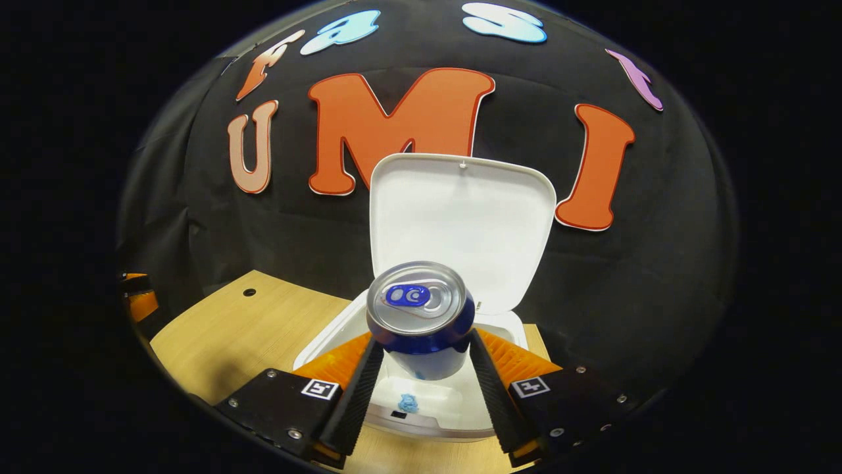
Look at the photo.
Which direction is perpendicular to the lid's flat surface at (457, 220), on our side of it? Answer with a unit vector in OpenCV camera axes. (-0.31, 0.31, -0.90)
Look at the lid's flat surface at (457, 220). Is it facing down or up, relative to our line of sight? down
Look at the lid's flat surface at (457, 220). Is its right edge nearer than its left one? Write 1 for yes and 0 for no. 1
